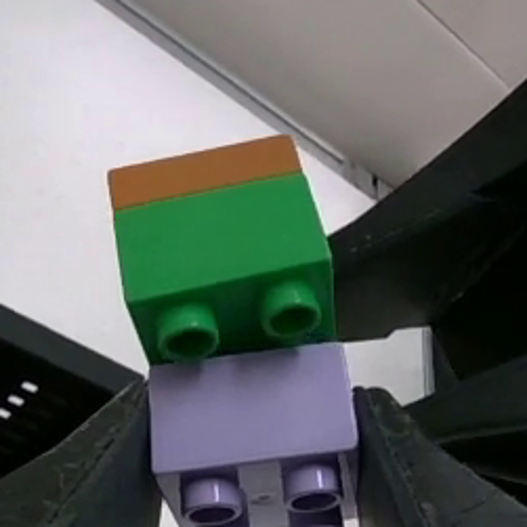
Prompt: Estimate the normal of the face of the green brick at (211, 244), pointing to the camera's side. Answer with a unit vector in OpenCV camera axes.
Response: x=-0.11, y=-0.59, z=-0.80

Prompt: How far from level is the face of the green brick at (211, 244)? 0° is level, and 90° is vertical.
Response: 44°

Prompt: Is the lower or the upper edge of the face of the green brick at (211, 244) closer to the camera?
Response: lower

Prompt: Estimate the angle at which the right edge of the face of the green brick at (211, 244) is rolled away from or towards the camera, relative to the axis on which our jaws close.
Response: 4° towards

